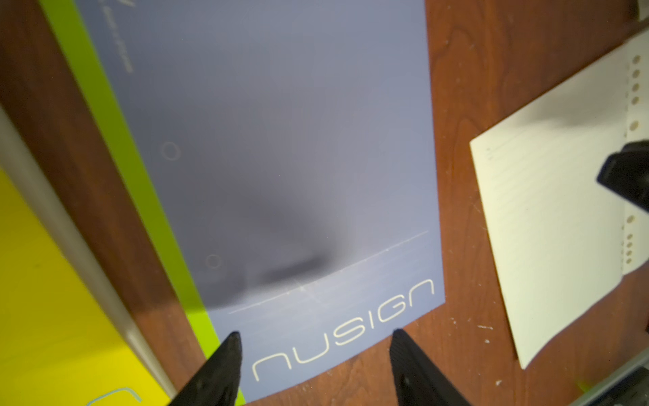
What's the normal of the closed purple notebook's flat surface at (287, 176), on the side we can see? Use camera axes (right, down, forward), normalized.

[0.32, 0.22, -0.92]

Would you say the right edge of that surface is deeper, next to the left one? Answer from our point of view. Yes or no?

Yes.

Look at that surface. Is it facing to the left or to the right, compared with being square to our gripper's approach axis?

Right.

